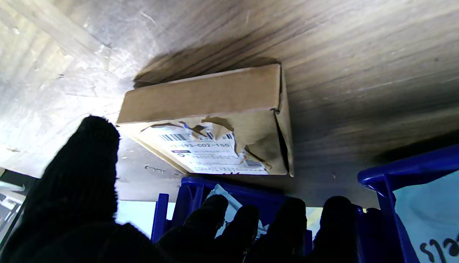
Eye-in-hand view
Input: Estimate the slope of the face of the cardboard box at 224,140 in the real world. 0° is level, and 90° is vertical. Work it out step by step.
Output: Normal (right, down, forward): x=-0.10, y=0.85, z=-0.52
Up: x=-0.14, y=0.86, z=-0.50
Result: 3°
